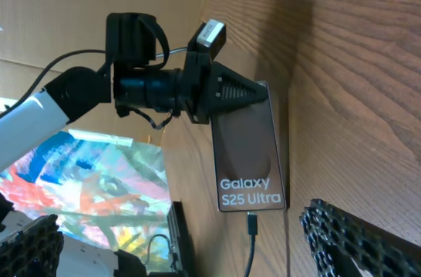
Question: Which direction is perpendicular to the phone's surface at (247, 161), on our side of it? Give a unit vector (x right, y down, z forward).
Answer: [0.01, -0.24, -0.97]

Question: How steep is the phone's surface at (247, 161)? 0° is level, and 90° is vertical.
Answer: 65 degrees

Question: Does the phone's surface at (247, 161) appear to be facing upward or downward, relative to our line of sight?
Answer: Up

